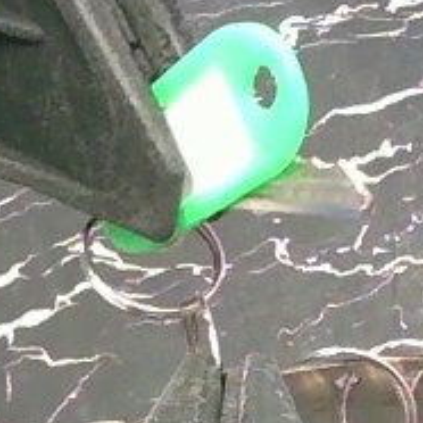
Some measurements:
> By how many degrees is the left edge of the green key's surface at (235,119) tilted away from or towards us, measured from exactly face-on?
42° away
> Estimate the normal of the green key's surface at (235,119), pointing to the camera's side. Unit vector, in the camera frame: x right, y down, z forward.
(-0.68, 0.14, -0.72)
